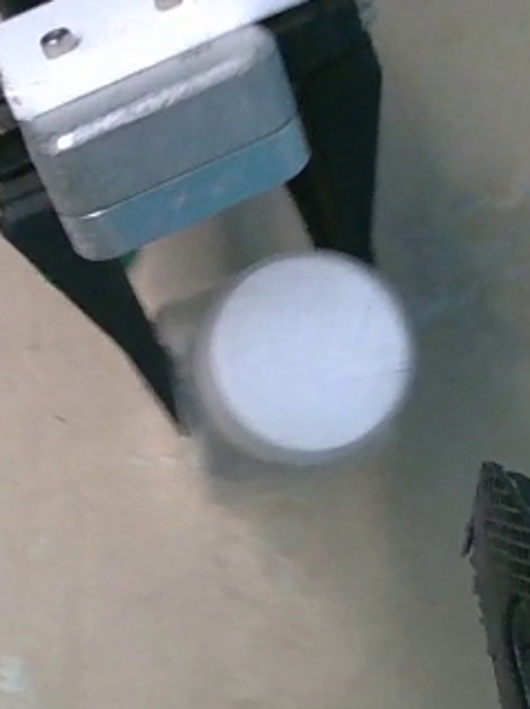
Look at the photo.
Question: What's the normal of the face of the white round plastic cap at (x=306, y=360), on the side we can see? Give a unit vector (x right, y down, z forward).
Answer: (0.11, 0.02, -0.99)

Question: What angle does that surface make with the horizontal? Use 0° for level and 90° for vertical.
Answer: 16°.

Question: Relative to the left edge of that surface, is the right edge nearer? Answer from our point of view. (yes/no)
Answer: No.

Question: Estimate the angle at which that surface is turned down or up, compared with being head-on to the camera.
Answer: 1° down.

